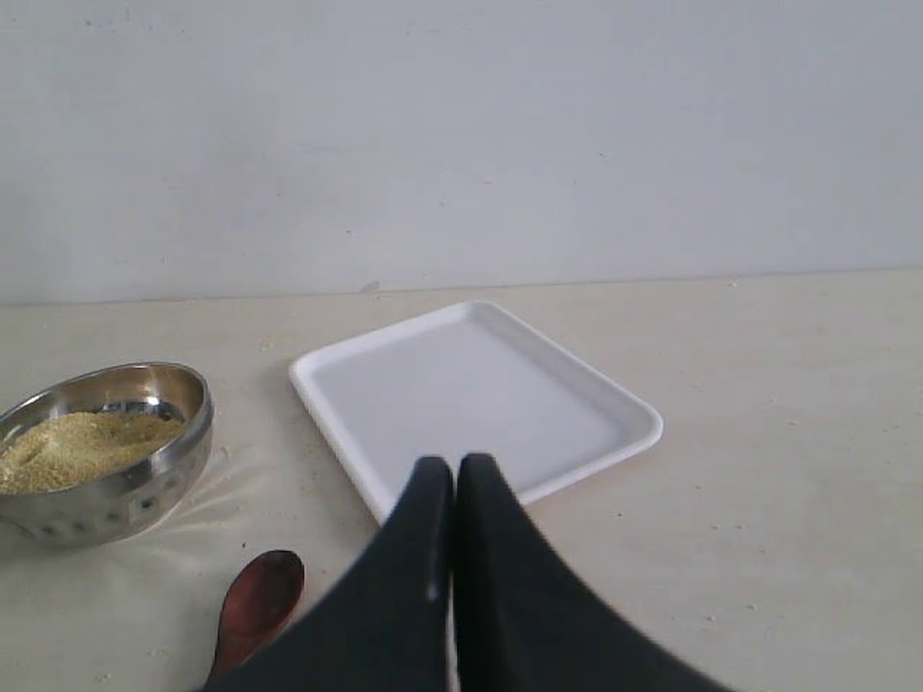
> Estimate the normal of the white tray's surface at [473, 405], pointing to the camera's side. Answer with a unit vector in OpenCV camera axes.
x=-0.10, y=-0.87, z=-0.48
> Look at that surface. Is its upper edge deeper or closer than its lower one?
Deeper
